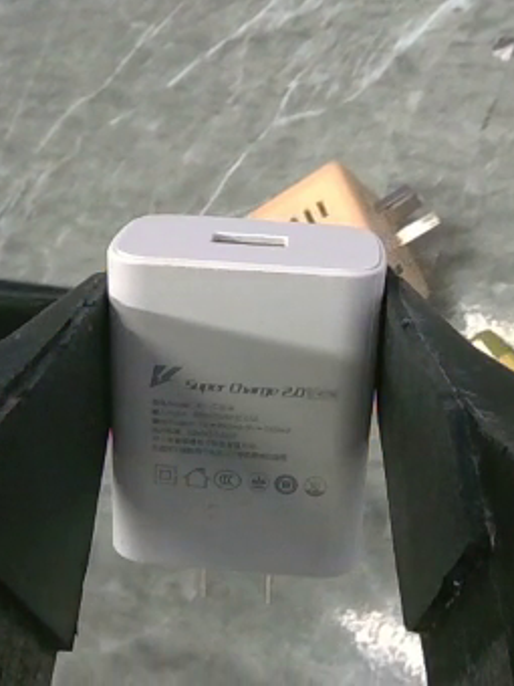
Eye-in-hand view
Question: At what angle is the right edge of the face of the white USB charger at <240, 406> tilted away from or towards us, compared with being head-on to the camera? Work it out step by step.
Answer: Normal (right, down, forward): (-0.05, 0.42, -0.91)
Result: towards us by 5 degrees

